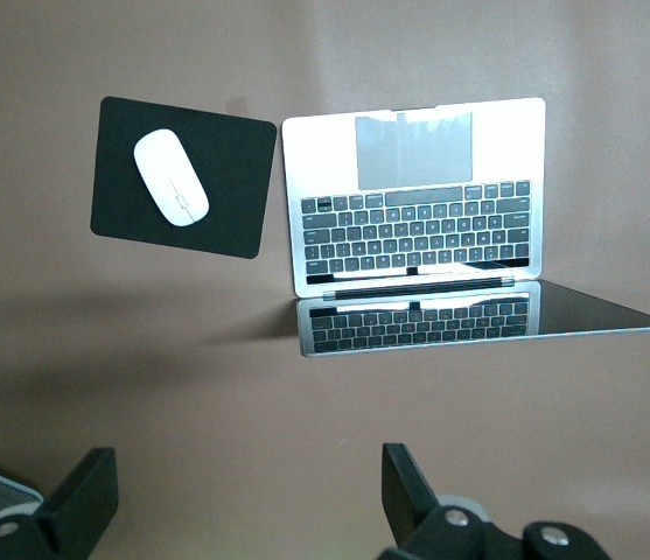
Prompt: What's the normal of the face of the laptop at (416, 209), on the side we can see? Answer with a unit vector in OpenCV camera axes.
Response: (0.10, 0.17, -0.98)

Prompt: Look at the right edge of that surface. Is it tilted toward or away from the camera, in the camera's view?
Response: away

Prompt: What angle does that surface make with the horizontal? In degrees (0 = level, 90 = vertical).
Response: 0 degrees

